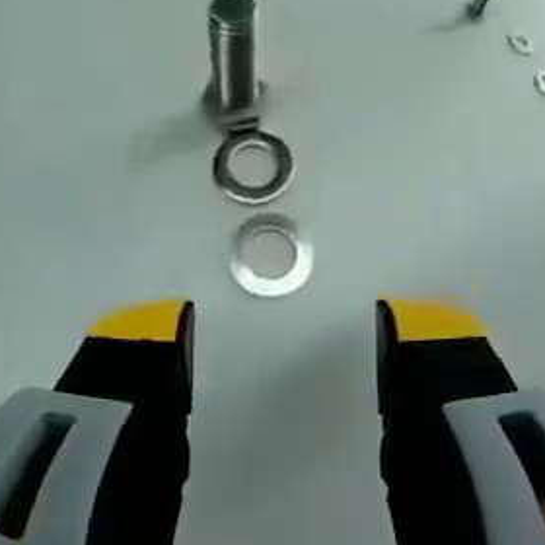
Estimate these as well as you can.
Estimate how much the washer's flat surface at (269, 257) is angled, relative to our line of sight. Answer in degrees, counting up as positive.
12
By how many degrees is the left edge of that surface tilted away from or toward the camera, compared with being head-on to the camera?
3 deg toward the camera.
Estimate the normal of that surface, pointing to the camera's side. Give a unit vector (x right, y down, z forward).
[0.05, -0.18, -0.98]
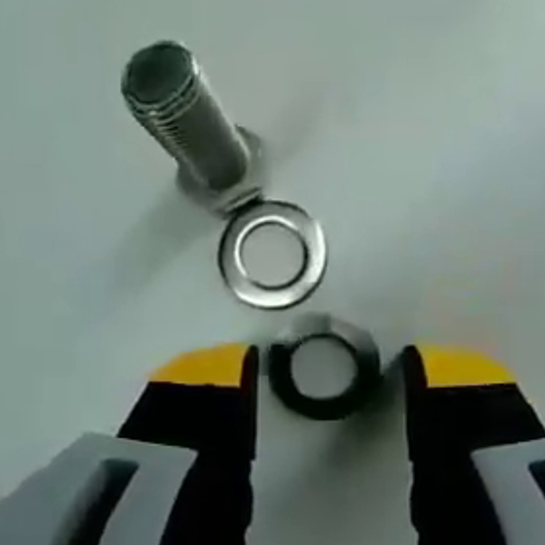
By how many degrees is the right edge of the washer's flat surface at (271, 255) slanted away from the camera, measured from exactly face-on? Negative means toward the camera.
-8
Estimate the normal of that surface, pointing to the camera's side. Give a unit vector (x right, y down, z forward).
[-0.14, -0.10, -0.99]
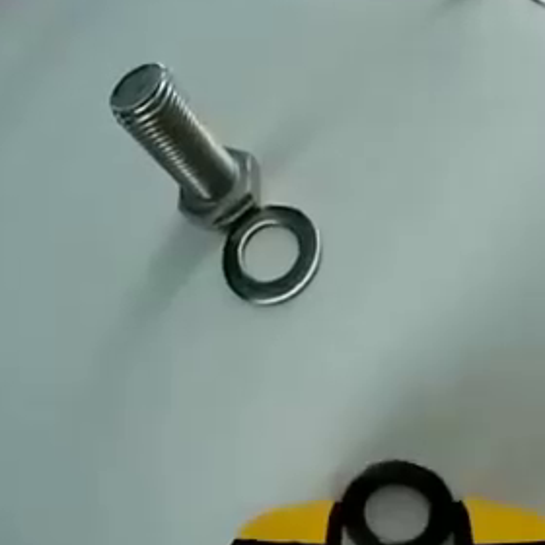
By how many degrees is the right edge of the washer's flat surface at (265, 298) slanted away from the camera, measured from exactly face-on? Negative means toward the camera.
-19
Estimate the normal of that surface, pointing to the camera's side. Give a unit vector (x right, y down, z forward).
[-0.30, -0.29, -0.91]
